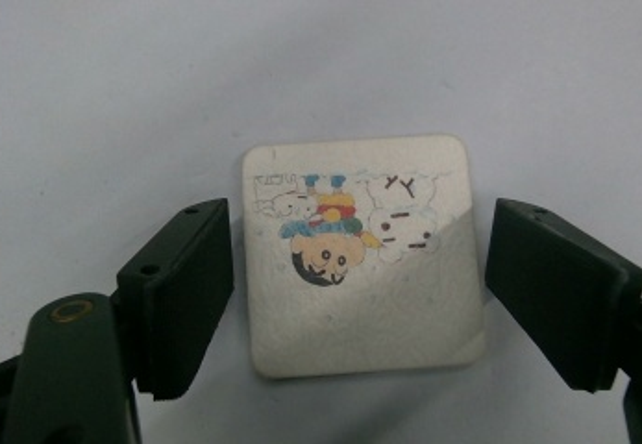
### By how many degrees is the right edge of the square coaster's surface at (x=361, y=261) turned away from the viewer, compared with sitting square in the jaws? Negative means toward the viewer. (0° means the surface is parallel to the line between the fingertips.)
1

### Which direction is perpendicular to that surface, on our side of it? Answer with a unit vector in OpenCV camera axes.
[-0.02, -0.08, -1.00]

